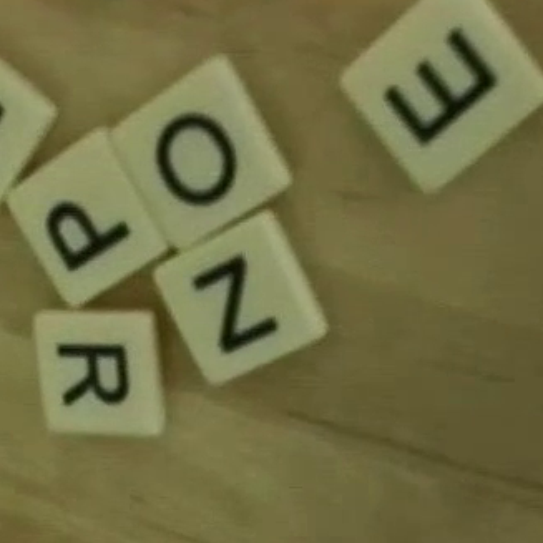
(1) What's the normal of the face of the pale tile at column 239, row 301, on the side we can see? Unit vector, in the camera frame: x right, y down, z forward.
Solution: x=-0.27, y=0.21, z=-0.94
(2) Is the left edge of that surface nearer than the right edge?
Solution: no
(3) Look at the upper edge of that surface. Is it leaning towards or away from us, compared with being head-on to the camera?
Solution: towards us
